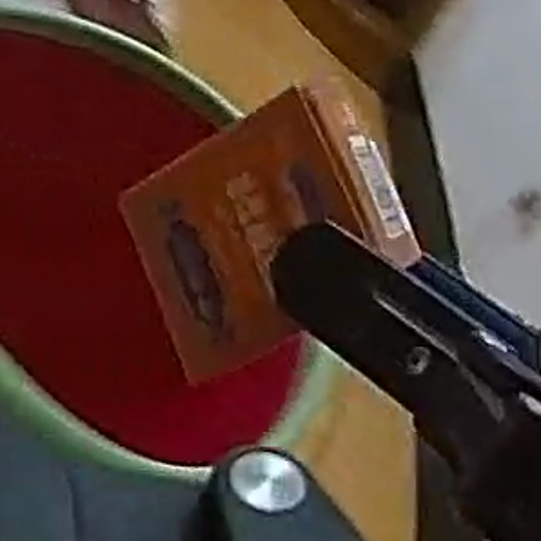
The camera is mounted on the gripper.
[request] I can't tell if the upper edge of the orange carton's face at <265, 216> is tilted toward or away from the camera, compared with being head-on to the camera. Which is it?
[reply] Toward
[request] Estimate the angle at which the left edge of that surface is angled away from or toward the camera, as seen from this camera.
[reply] Away by 23°
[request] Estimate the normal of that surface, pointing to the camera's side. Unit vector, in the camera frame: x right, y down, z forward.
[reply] x=-0.38, y=0.22, z=-0.90
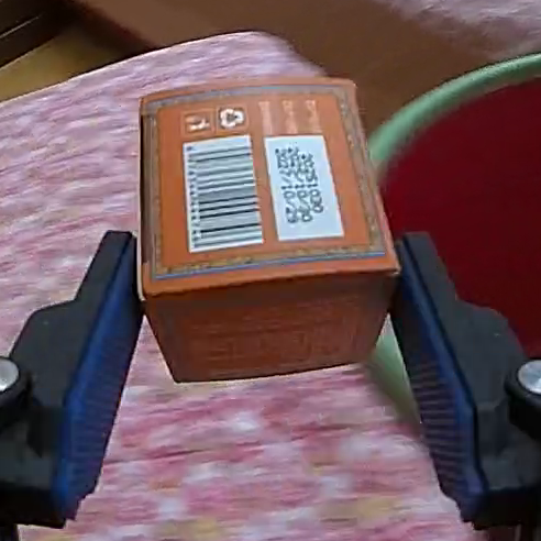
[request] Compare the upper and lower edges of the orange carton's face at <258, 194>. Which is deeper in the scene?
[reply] Upper
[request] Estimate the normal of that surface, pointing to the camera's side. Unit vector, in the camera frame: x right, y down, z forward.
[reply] x=-0.06, y=-0.43, z=-0.90
